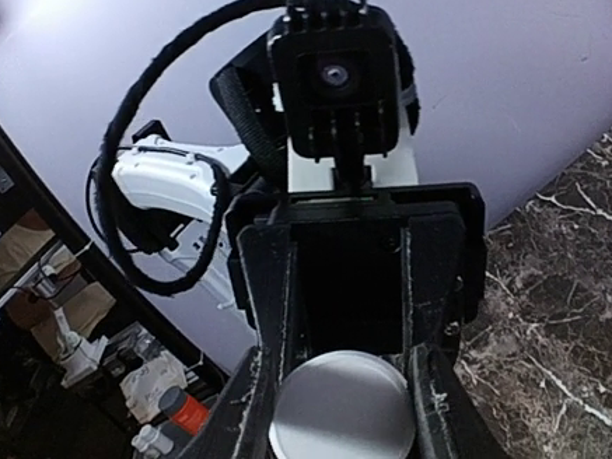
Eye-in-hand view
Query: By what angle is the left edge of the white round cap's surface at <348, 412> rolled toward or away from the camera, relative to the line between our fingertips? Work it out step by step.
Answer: Normal (right, down, forward): (-0.12, -0.32, -0.94)
Line between the fingertips: (1.00, 0.00, -0.08)
Result: 2 degrees away from the camera
